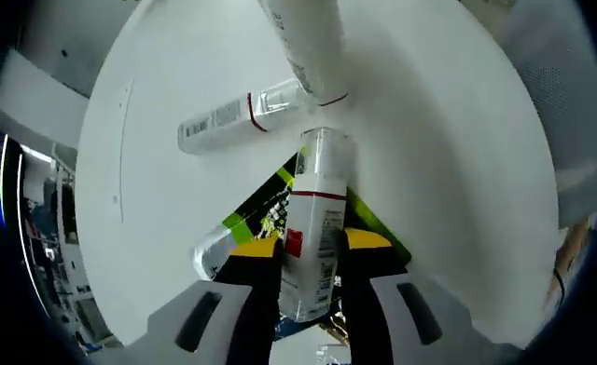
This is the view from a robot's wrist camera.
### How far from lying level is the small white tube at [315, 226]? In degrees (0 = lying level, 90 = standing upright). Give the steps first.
Ends: lower [300, 322]; upper [326, 127]
Axis, upper to lower (right, down, forward): [-0.14, 0.98, -0.16]
Up: [-0.27, -0.08, -0.96]
Result: 6°

